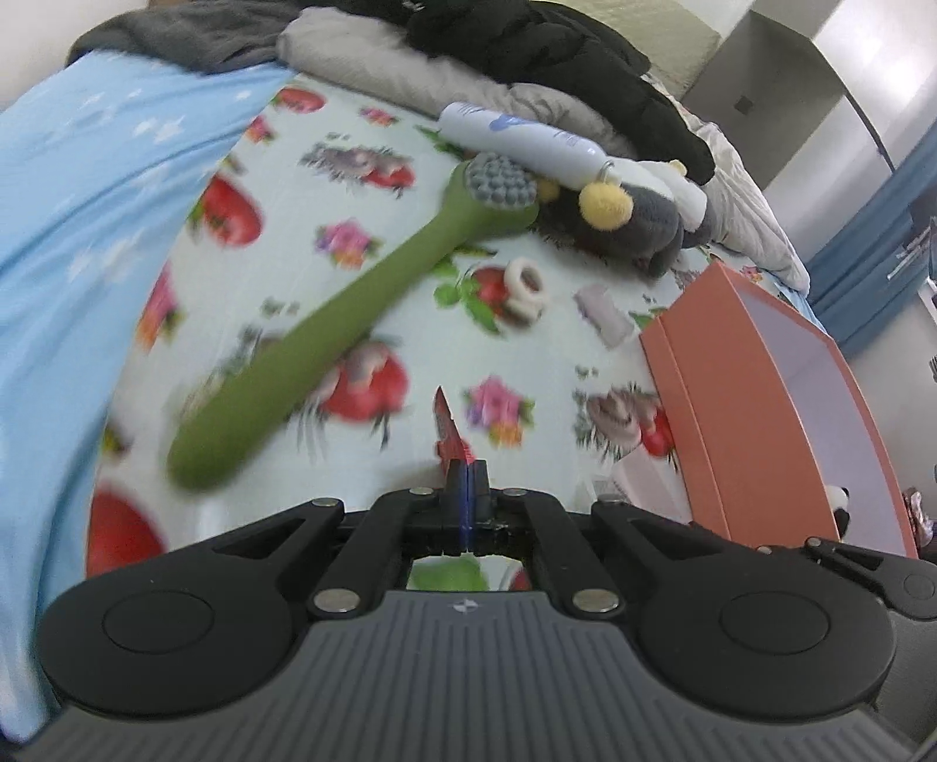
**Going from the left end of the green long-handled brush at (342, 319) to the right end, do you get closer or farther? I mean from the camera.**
Farther.

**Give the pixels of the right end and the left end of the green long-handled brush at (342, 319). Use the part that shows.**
(524, 168) and (179, 486)

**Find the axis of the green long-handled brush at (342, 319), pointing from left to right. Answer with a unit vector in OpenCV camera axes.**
x=0.41, y=-0.63, z=0.66

